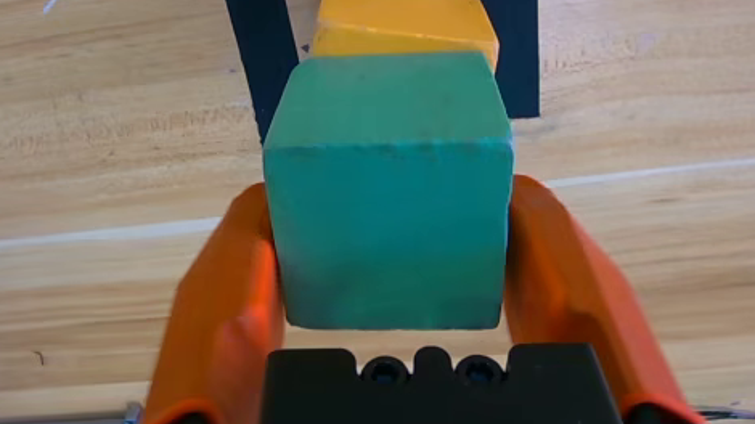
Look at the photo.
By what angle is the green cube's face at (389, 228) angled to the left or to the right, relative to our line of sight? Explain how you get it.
Normal (right, down, forward): x=-0.02, y=0.55, z=-0.83
Result: 0 degrees
